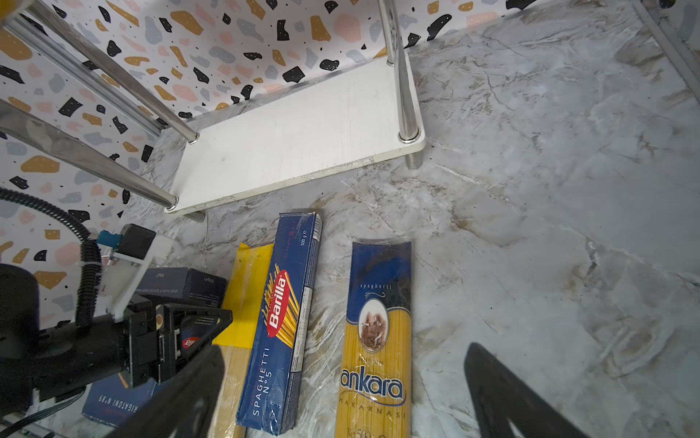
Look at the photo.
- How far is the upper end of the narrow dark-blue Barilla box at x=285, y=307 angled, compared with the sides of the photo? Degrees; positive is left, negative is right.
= -9
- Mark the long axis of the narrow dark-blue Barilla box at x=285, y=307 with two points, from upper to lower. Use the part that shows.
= x=300, y=209 and x=266, y=434
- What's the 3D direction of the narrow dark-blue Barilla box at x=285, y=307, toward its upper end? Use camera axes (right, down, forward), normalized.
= [0.06, -0.91, 0.42]
